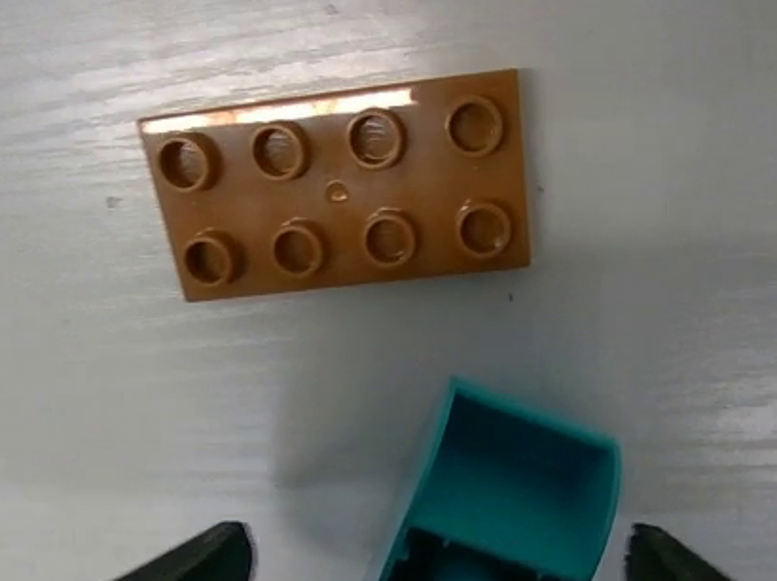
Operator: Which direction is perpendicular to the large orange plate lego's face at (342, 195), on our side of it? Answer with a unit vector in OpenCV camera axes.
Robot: x=-0.12, y=0.25, z=-0.96
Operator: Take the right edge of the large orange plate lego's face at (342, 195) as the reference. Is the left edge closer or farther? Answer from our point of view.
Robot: Farther
